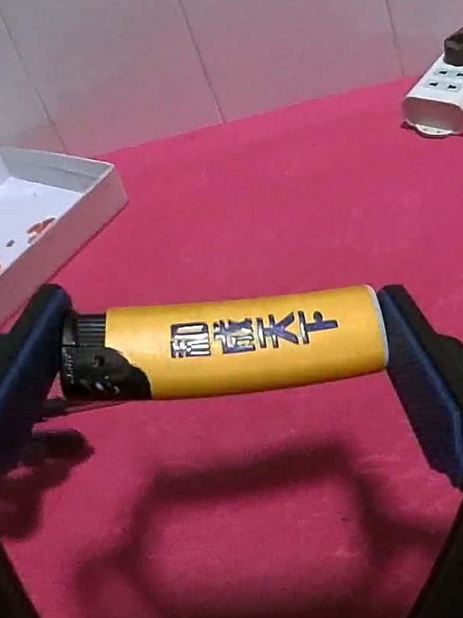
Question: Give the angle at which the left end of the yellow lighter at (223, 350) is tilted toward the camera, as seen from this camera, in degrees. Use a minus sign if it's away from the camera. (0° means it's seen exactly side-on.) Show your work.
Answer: Ends: left (60, 355); right (385, 329)
Axis, right to left (right, down, forward): (-1.00, 0.08, -0.05)
Result: 2

